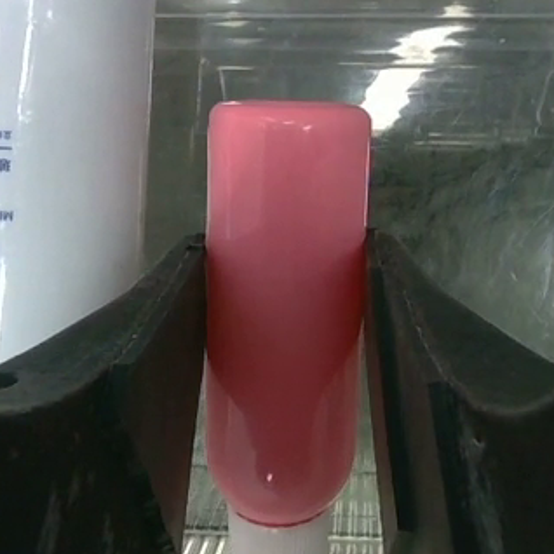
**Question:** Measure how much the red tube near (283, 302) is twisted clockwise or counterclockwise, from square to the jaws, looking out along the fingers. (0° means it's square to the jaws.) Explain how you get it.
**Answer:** Ends: upper (289, 101); lower (276, 526)
Axis, lower to upper (right, down, forward): x=0.02, y=-0.95, z=-0.31
Fingers: x=0.03, y=-0.86, z=0.51
Result: CW by 4°

